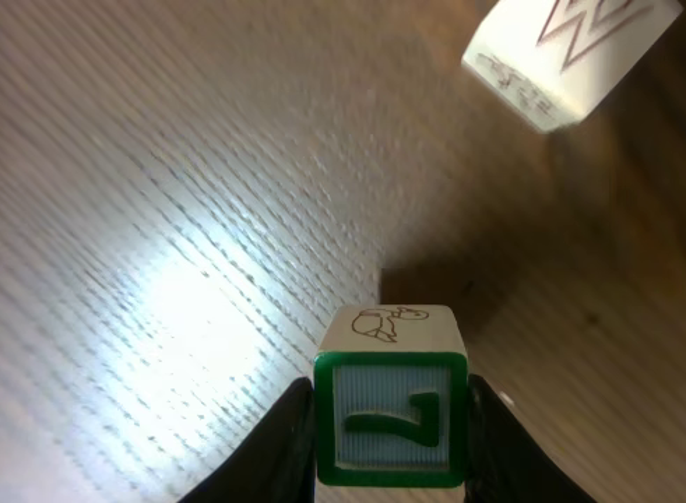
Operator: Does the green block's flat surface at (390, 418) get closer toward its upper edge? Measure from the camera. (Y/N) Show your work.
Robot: Normal (right, down, forward): x=-0.13, y=0.07, z=-0.99
Result: Y
